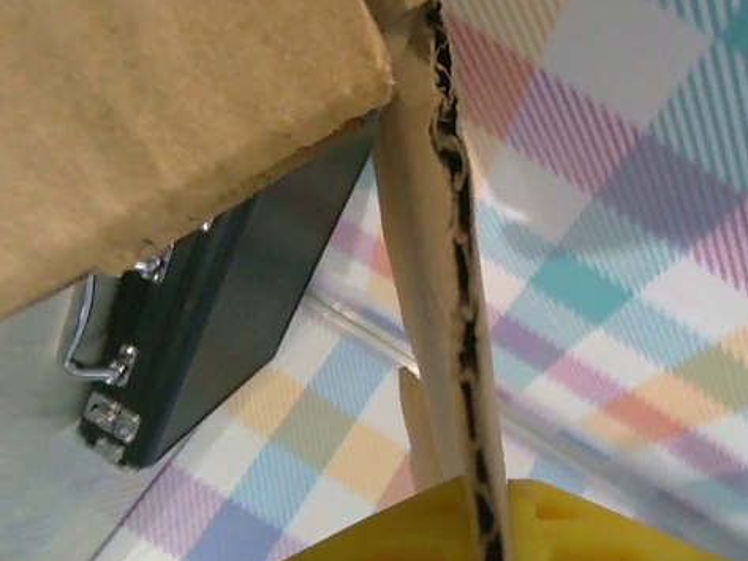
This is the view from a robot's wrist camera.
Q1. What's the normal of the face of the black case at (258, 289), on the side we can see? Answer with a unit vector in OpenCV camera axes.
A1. (0.83, 0.53, -0.15)

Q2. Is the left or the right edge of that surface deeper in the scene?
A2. right

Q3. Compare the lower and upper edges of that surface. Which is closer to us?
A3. upper

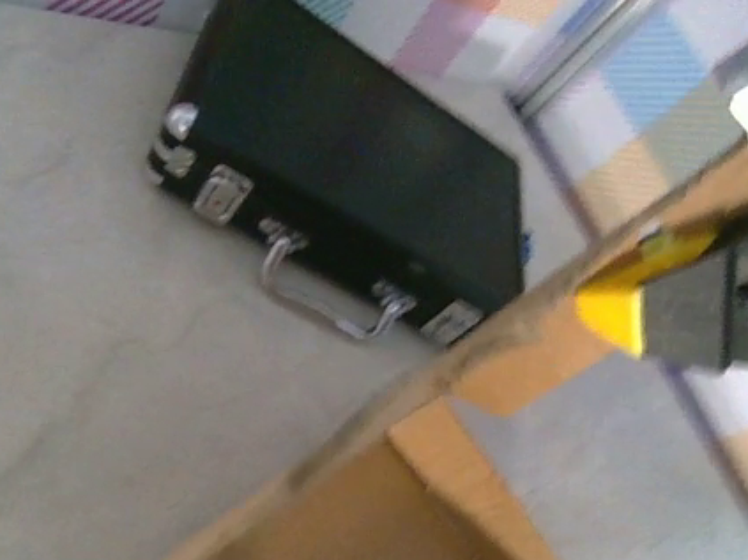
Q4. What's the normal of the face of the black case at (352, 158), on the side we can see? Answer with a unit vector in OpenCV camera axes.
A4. (0.58, -0.53, -0.61)

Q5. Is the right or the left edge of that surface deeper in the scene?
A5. right

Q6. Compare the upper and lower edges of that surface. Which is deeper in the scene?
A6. upper

